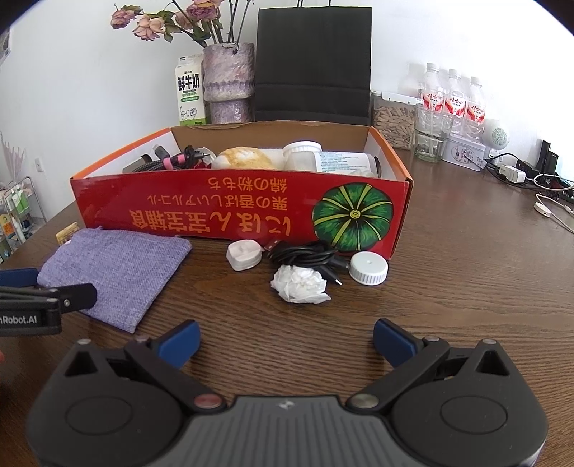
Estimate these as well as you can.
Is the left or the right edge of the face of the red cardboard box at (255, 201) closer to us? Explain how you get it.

Normal (right, down, forward): (-0.16, 0.58, -0.80)
Result: the right edge

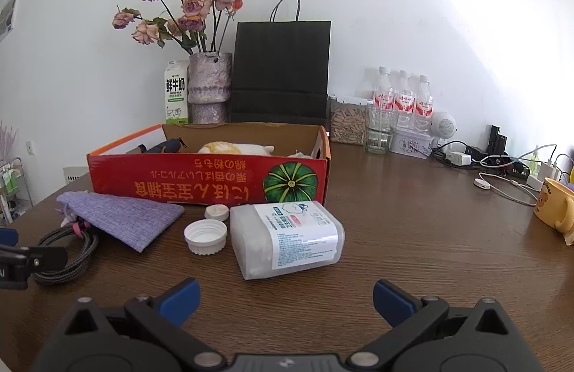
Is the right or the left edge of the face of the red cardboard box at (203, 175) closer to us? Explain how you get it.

Normal (right, down, forward): (-0.08, 0.42, -0.91)
Result: the right edge

